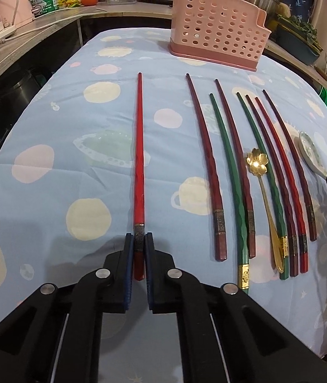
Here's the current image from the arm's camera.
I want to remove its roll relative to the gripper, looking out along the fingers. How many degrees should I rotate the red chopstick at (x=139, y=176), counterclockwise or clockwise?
0°.
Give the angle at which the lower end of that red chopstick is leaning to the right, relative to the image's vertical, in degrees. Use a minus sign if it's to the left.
0
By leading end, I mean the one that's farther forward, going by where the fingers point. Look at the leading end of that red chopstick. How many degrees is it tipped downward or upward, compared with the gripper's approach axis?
Up by 51°.
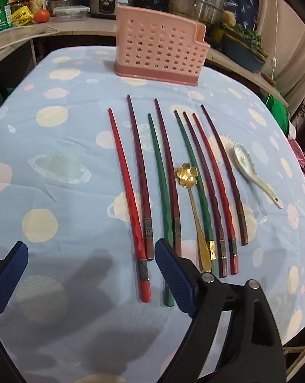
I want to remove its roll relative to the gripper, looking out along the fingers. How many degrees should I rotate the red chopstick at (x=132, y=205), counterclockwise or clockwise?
Turn it CW by 7°.
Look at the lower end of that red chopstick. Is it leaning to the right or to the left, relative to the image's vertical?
Right.
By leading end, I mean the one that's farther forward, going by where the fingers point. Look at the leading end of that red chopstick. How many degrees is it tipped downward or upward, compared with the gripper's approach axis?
Up by 48°.
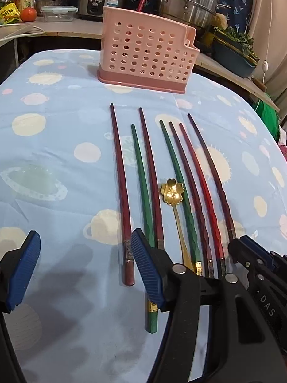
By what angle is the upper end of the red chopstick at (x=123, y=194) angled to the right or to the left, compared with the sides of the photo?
Left by 6°.
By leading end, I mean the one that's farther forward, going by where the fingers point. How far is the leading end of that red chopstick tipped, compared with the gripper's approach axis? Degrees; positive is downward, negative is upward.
-41
